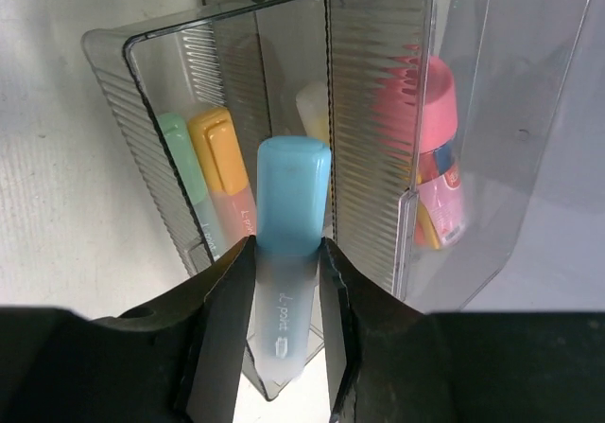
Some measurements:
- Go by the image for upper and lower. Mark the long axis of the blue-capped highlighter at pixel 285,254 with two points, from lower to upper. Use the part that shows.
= 279,382 and 292,135
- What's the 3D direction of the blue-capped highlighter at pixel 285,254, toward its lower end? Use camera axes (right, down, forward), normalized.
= (-0.06, 0.90, 0.43)
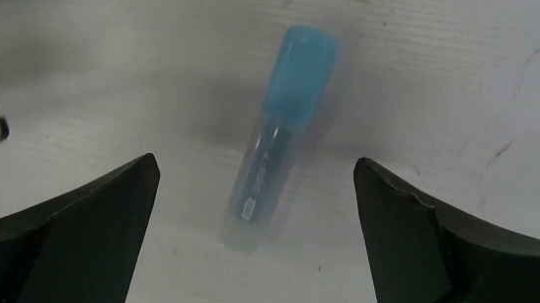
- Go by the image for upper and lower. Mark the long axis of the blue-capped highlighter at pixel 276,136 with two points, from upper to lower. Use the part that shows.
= 313,27 and 239,248
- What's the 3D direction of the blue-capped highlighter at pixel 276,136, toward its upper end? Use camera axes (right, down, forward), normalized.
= (0.28, -0.85, -0.45)
